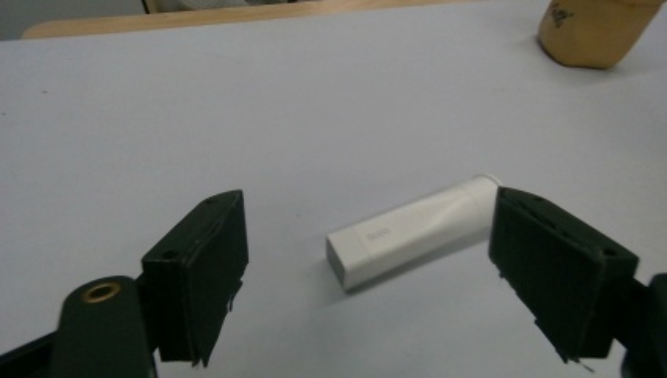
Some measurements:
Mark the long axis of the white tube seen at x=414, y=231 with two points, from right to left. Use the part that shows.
x=502, y=191 and x=332, y=268
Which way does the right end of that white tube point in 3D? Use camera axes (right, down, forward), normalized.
[0.90, -0.34, 0.27]
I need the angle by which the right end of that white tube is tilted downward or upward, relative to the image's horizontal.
24° up
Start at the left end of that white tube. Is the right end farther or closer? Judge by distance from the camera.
Farther
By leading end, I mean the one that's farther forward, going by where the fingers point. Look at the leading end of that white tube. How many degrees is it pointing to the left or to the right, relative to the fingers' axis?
68° right
